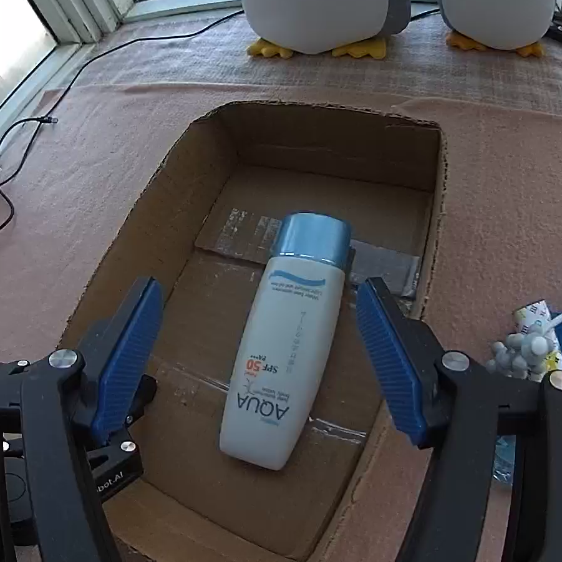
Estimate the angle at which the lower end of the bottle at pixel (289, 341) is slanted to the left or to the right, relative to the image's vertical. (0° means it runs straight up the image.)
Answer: left by 16°
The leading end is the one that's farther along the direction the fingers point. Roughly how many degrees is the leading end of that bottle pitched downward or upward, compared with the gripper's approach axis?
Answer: up by 47°
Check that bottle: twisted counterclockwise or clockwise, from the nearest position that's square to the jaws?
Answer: CW
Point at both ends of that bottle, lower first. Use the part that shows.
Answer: (250, 464) and (322, 213)
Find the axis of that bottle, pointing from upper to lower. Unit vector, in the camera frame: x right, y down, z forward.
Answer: (-0.26, 0.93, -0.25)
